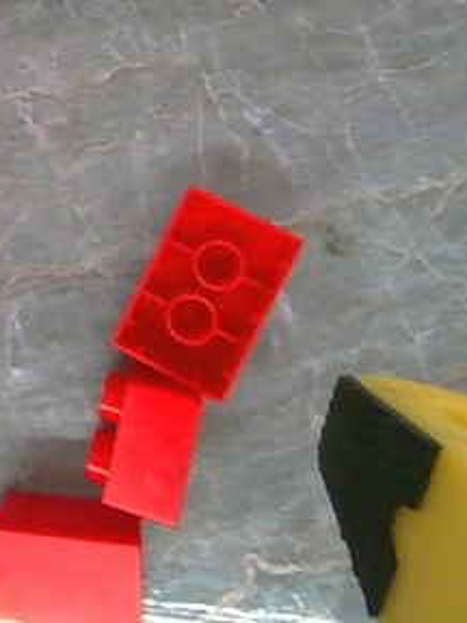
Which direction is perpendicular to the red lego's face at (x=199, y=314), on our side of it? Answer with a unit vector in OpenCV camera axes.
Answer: x=0.05, y=0.04, z=-1.00
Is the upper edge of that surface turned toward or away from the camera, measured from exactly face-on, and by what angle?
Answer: toward by 2°
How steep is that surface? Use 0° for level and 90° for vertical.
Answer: 5°
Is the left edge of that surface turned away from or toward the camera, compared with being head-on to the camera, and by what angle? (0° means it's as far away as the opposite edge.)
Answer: toward by 1°
